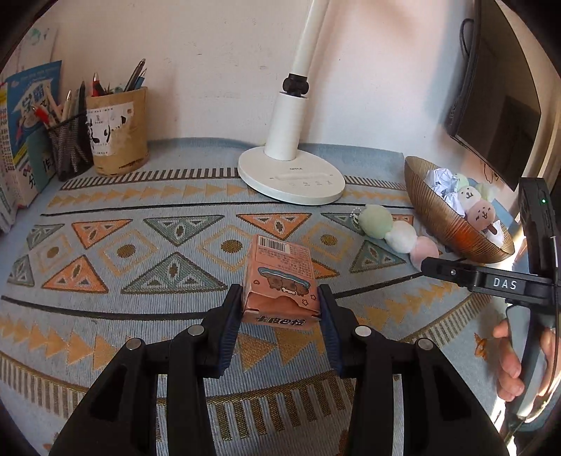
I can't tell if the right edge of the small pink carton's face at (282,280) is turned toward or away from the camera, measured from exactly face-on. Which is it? away from the camera
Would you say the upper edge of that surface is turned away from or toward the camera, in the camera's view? away from the camera
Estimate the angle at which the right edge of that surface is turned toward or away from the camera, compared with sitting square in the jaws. away from the camera by 16°
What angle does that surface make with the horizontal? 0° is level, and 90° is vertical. 6°
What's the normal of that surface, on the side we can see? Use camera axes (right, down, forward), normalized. [0.30, -0.72, -0.62]
